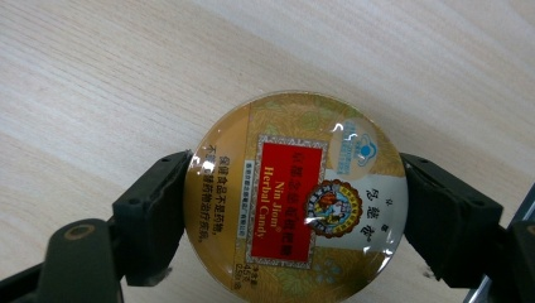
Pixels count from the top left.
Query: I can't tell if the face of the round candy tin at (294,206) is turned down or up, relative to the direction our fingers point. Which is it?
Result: up
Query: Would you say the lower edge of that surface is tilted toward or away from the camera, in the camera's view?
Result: away from the camera
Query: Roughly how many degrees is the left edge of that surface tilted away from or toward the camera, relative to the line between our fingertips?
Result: 1° toward the camera
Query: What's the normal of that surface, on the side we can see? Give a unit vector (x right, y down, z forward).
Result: [0.03, 0.09, -1.00]
